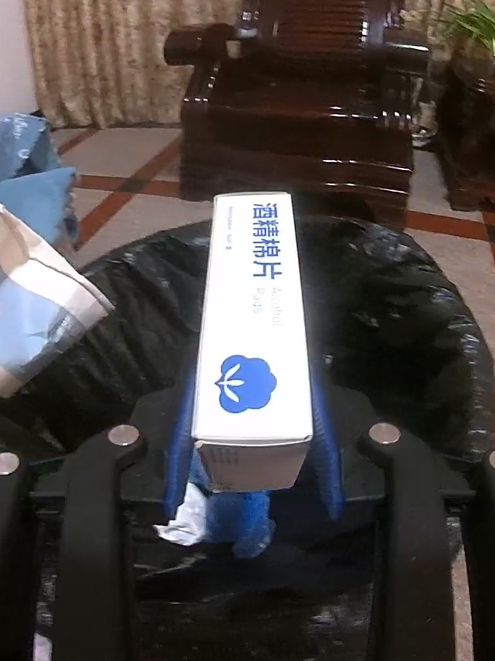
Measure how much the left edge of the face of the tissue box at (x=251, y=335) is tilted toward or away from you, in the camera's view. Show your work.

Normal (right, down, forward): (-0.06, -0.58, -0.81)
Result: 3 deg away.

